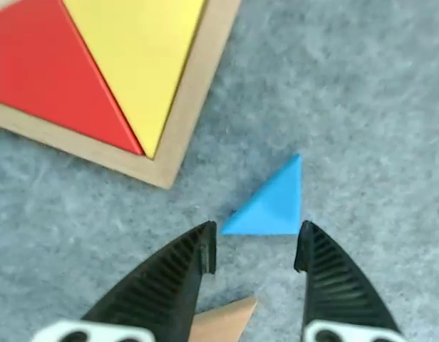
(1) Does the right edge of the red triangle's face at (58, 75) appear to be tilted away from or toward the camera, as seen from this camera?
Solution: Toward.
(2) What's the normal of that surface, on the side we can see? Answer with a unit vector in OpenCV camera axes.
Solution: x=-0.08, y=0.28, z=-0.96
